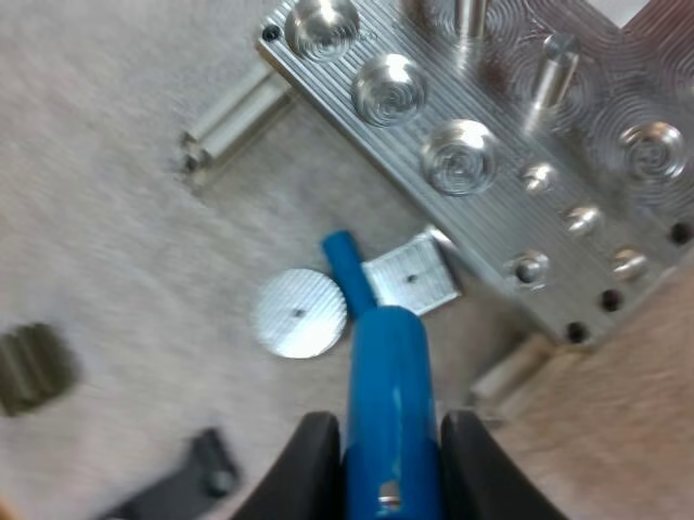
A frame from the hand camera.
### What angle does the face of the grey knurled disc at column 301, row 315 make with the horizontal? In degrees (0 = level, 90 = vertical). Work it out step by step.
Normal (right, down, forward): (-0.14, -0.19, -0.97)
Up: (-0.12, -0.18, -0.98)
Result: 1 degree

